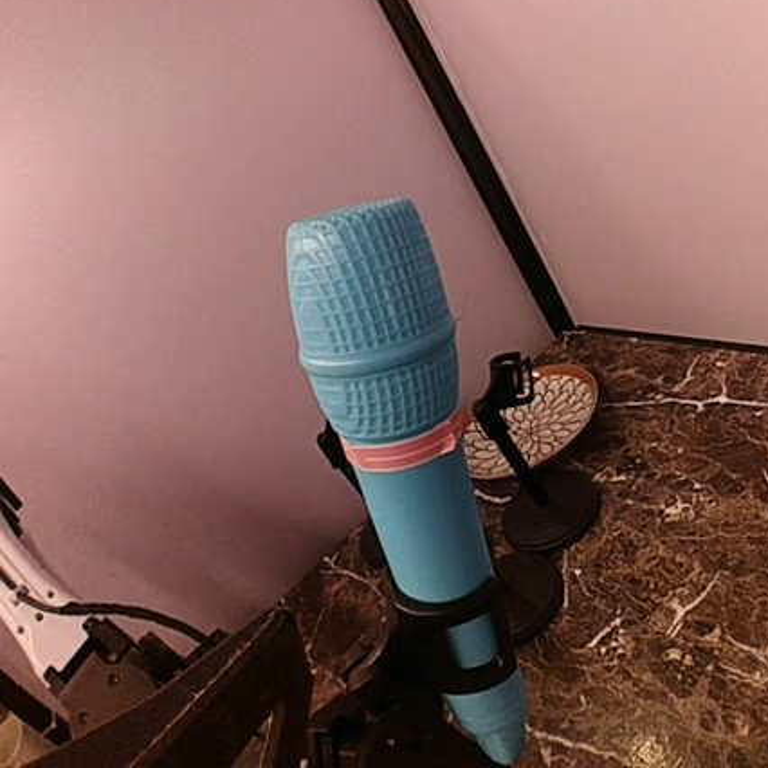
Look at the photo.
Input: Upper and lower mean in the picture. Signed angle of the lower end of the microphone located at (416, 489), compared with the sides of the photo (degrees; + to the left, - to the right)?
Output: -17
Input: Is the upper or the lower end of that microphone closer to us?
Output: upper
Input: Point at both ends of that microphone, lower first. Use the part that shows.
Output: (516, 761) and (343, 209)
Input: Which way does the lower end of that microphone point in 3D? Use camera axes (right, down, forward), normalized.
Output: [0.25, 0.90, 0.36]
